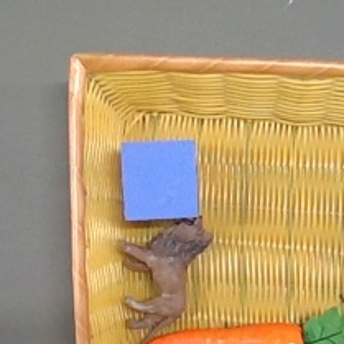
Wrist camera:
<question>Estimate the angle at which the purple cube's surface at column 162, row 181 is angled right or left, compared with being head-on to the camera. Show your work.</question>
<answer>Normal (right, down, forward): (-0.01, -0.09, -1.00)
Result: Left by 1°.</answer>
